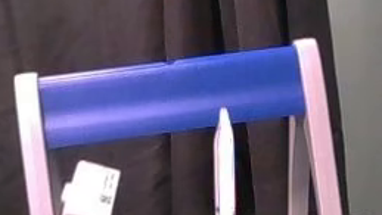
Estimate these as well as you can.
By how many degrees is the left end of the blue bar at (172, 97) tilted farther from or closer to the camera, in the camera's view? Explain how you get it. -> Ends: left (42, 118); right (300, 75)
Axis, right to left (right, down, forward): (-0.98, 0.17, -0.12)
Result: Closer by 5 deg
